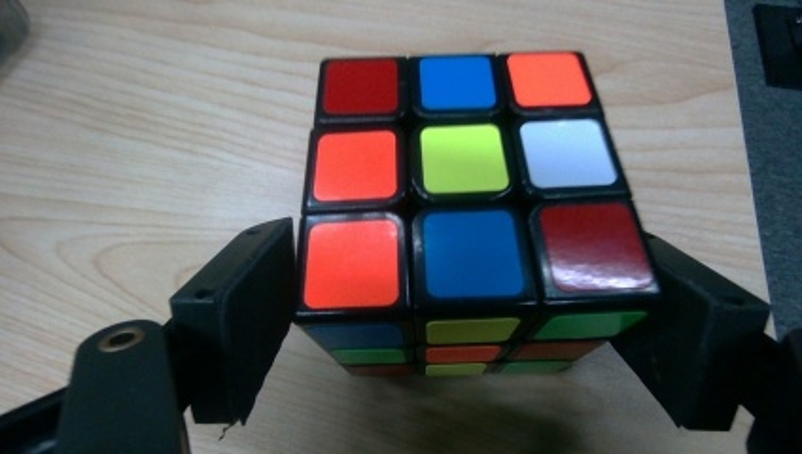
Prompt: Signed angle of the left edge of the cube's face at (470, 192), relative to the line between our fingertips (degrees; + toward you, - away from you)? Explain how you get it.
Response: Normal (right, down, forward): (-0.04, -0.44, -0.90)
Line between the fingertips: (1.00, 0.01, 0.01)
Result: -3

